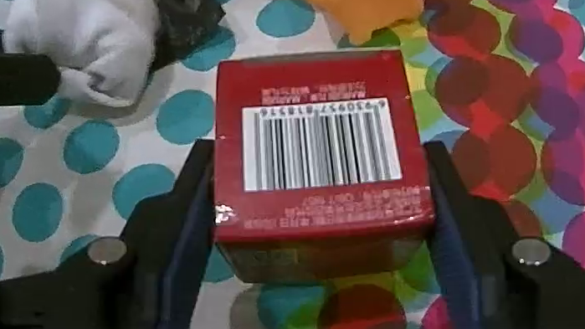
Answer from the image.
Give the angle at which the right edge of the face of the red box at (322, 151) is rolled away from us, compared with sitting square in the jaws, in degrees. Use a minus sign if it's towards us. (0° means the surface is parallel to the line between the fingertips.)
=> 0
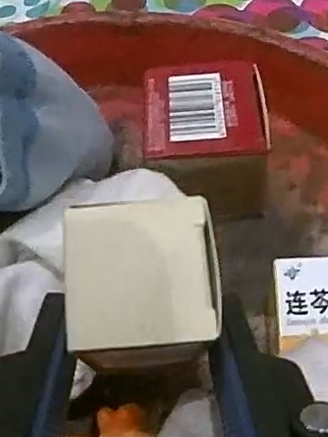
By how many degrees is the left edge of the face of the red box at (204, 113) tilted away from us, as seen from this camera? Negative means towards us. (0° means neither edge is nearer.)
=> 1
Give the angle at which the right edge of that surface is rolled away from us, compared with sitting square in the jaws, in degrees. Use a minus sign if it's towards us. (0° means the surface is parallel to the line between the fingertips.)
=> -6
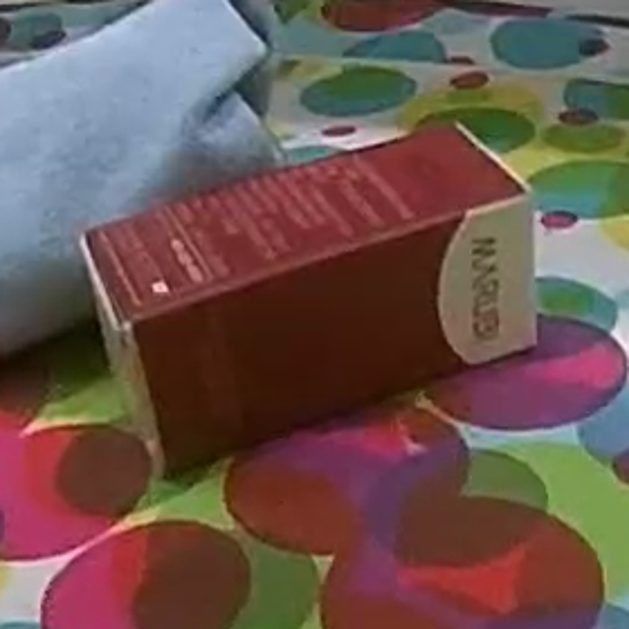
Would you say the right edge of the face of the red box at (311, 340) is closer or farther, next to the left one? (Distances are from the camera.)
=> farther
